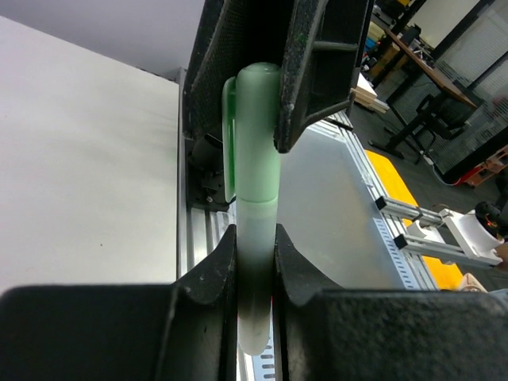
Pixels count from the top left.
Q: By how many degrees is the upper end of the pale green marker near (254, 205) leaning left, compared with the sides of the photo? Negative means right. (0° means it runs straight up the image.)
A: 2
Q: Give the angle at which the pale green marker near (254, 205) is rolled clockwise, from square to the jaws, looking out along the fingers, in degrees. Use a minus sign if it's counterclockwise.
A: -1
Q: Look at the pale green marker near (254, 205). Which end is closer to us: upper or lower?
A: upper
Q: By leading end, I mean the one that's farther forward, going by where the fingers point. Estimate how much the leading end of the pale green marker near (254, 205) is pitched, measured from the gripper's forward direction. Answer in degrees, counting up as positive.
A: 64
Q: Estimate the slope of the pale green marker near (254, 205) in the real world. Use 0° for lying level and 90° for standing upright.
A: 53°
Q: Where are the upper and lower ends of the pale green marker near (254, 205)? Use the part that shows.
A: (251, 63) and (258, 354)
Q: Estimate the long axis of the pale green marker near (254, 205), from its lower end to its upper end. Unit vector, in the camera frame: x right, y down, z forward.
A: x=-0.02, y=-0.91, z=-0.41
